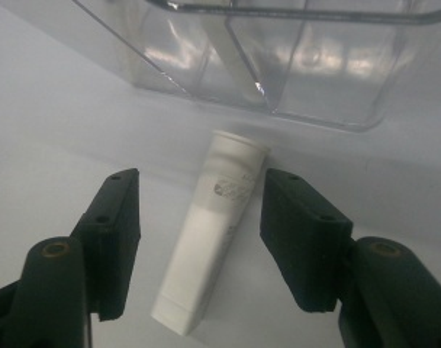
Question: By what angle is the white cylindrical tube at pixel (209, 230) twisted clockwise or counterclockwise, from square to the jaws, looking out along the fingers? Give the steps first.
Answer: Ends: upper (243, 137); lower (171, 329)
Axis, lower to upper (right, down, forward): [0.34, -0.94, -0.04]
Fingers: [-0.16, -0.31, 0.94]
Result: CW by 20°.

